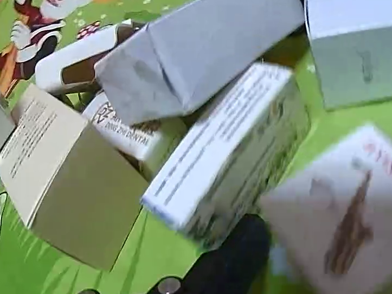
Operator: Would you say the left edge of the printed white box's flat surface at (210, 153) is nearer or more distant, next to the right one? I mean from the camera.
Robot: More distant
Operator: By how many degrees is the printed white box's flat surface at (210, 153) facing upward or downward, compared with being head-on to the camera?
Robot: 39 degrees up
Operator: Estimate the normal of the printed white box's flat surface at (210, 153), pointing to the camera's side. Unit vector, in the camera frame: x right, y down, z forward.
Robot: (-0.43, -0.59, -0.68)
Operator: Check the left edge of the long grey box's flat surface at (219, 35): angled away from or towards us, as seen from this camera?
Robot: Towards
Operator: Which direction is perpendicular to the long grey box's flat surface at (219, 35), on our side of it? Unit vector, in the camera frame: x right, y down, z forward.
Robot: (0.56, 0.01, -0.83)
